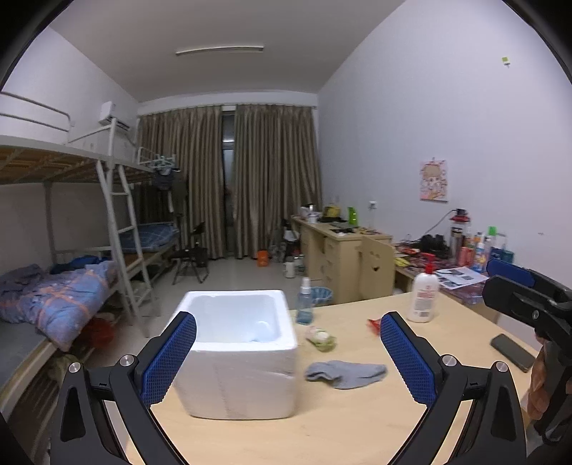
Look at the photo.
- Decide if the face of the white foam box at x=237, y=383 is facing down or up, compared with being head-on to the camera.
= Down.
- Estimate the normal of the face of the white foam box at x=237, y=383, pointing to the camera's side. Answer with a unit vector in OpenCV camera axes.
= (0.13, 0.16, -0.98)
